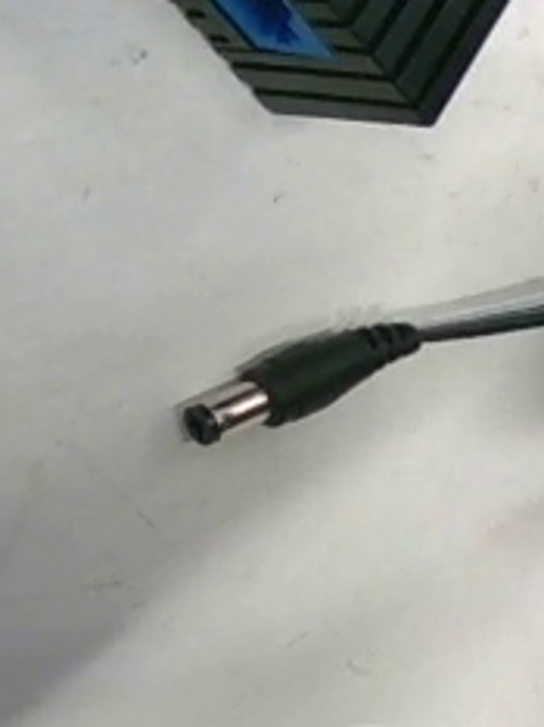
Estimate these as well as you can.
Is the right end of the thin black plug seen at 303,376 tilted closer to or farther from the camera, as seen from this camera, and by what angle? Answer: farther by 31 degrees
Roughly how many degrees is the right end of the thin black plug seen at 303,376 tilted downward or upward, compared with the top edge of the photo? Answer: up by 23 degrees
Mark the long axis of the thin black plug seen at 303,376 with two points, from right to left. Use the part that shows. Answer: 419,328 and 184,426
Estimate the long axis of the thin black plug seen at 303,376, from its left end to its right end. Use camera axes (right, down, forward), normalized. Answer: [0.80, -0.34, 0.50]
